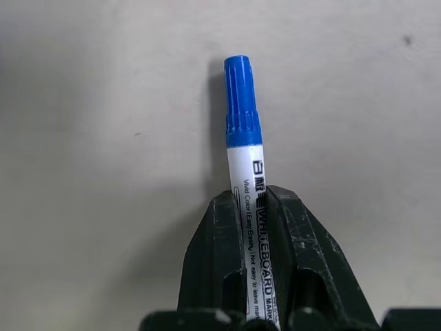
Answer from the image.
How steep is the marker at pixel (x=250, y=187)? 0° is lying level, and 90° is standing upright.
2 degrees
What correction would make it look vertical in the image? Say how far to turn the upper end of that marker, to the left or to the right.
Turn it 6 degrees to the right
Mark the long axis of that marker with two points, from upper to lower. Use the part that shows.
(x=236, y=55) and (x=264, y=329)
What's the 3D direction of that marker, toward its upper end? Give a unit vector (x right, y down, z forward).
[-0.11, -0.99, -0.07]
